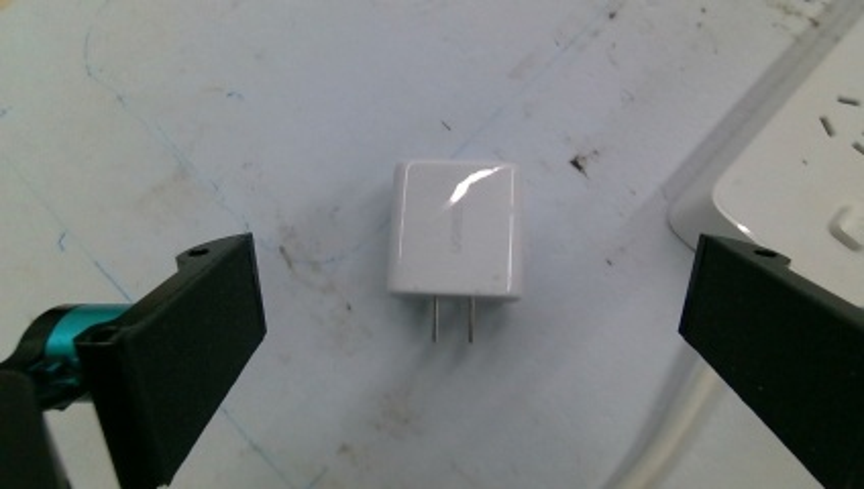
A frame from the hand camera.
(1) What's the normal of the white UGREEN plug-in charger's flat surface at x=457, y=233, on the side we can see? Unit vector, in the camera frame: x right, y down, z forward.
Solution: (-0.04, -0.23, -0.97)
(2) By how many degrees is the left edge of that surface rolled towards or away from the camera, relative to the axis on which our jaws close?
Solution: 2 deg away
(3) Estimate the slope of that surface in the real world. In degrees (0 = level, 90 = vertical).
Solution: 1 deg
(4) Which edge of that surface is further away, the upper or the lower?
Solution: upper
